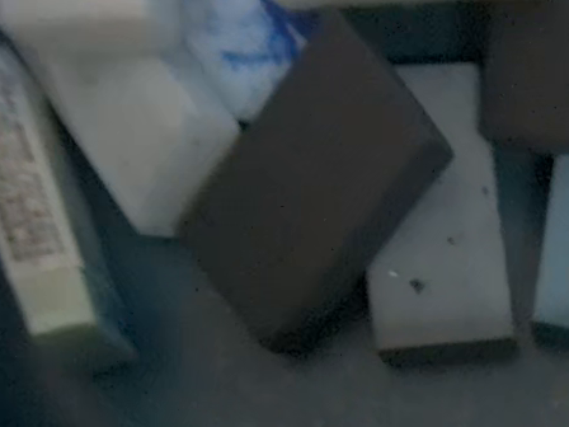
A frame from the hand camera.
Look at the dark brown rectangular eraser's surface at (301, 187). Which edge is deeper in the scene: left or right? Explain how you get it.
Normal (right, down, forward): [-0.57, -0.16, -0.81]
Result: the left edge
